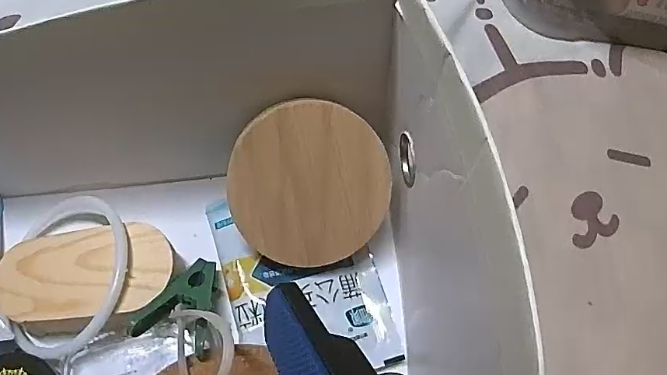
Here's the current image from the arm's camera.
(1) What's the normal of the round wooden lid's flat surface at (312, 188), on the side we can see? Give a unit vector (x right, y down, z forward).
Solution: x=0.05, y=0.19, z=-0.98
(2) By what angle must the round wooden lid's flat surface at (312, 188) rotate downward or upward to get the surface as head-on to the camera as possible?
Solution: Turn it upward by 11 degrees
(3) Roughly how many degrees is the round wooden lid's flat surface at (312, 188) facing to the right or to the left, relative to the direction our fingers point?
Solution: To the left by 21 degrees
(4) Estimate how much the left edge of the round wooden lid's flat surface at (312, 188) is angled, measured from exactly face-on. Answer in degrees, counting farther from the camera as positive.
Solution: 0
